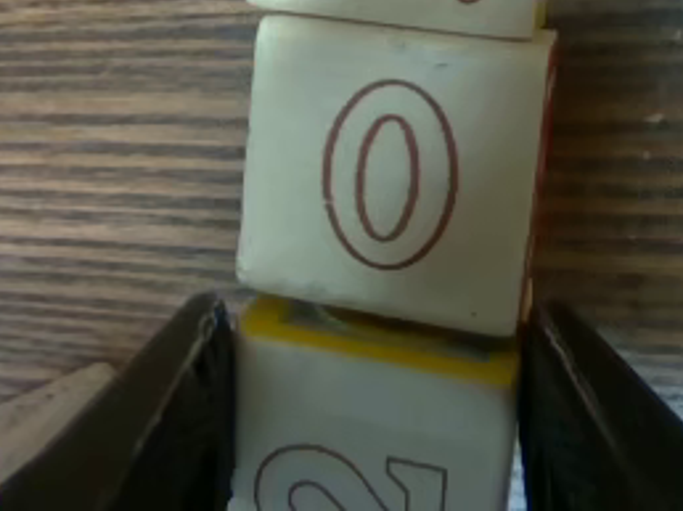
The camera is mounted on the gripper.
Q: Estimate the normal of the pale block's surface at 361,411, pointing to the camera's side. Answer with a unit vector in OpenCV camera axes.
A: x=-0.28, y=0.32, z=-0.91
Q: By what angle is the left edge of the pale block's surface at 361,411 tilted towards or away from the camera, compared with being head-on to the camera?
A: 17° away
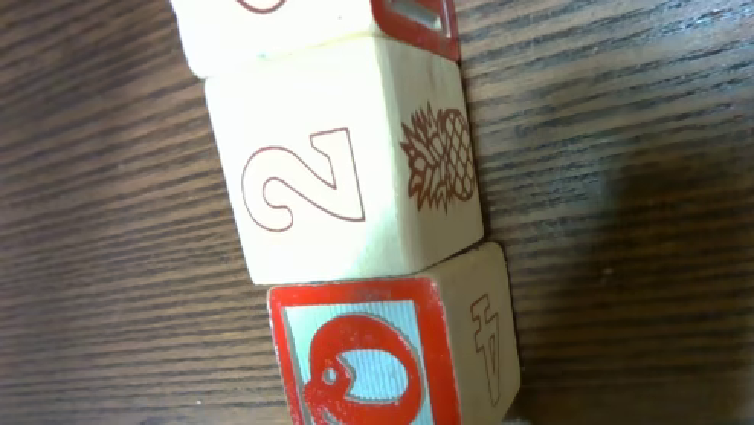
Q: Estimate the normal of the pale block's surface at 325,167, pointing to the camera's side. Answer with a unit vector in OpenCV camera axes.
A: x=-0.48, y=0.14, z=-0.87
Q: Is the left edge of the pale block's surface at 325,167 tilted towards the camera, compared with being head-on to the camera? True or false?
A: false
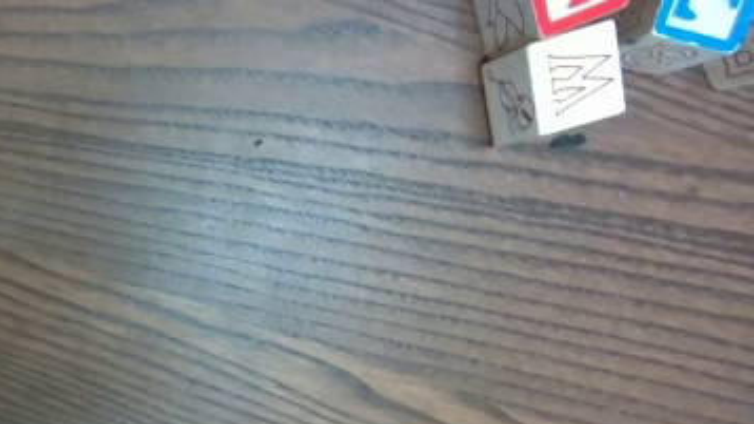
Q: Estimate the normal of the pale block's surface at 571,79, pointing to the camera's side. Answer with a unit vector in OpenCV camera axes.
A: x=0.36, y=0.00, z=-0.93
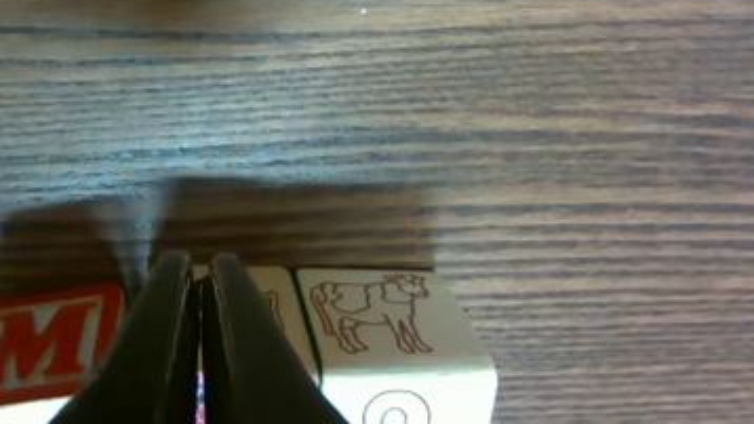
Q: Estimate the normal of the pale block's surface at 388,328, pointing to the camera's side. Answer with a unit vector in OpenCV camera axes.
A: x=0.09, y=-0.88, z=-0.46
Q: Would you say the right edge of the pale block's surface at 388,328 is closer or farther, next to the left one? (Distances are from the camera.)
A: farther
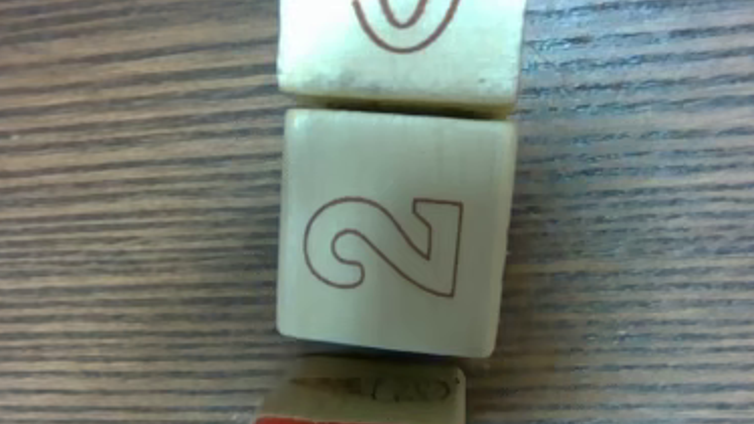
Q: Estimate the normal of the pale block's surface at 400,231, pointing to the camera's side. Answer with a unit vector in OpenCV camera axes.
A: x=-0.13, y=0.08, z=-0.99
